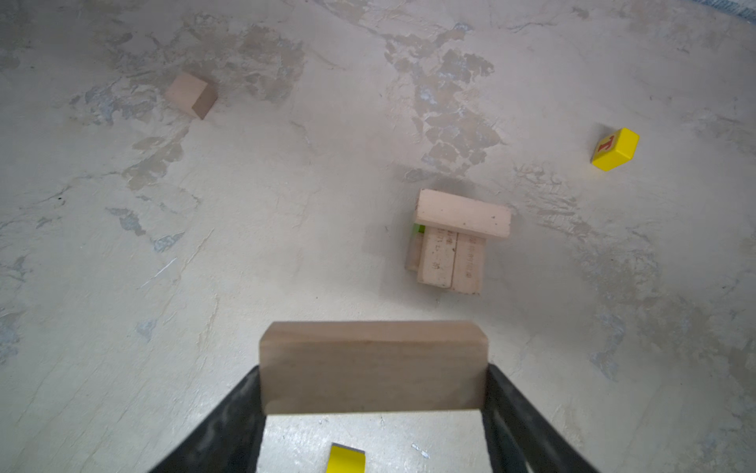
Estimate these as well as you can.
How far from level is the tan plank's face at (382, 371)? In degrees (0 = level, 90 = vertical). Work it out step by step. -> Normal (right, down, forward): [0.05, 0.11, -0.99]
Up: [0.09, -0.20, -0.98]
Result: 18 degrees
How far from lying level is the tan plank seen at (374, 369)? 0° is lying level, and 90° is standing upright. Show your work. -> Ends: right (492, 367); left (256, 370)
Axis, left to right (right, down, forward): [1.00, 0.01, 0.05]
Up: [0.09, -0.20, -0.98]
Result: 2 degrees
